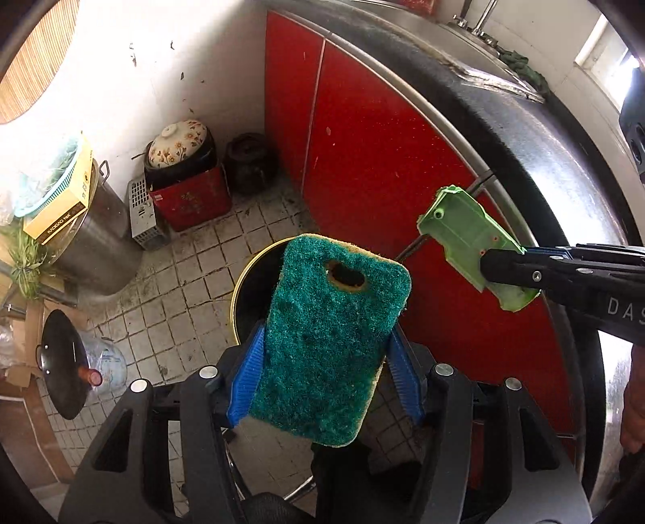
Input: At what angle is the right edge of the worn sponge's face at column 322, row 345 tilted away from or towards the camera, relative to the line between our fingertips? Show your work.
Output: Normal (right, down, forward): (-0.06, -0.22, -0.97)
Line between the fingertips: (1.00, 0.01, 0.01)
Result: towards the camera by 4°
